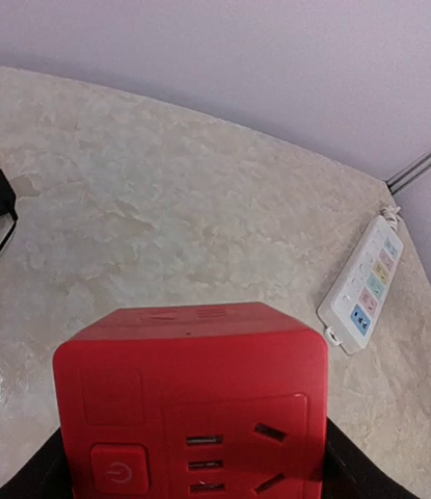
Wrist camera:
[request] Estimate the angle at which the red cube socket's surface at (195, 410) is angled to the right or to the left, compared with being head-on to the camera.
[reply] To the right by 3°.
